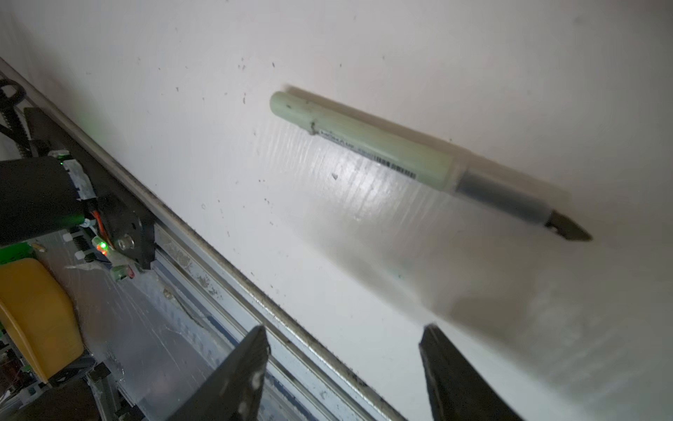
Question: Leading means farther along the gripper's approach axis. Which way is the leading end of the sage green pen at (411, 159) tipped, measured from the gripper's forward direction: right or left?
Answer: left

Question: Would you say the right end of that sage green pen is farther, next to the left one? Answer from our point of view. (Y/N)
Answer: N

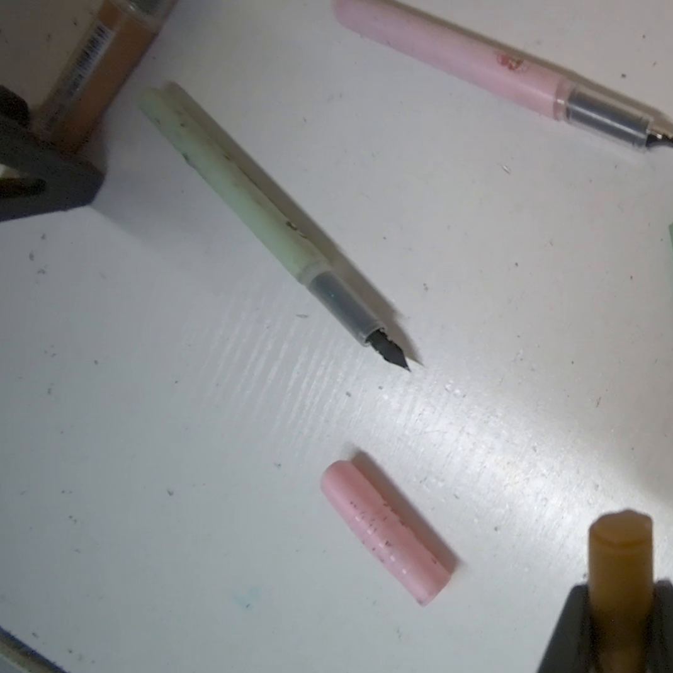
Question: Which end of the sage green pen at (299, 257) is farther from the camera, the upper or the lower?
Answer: upper

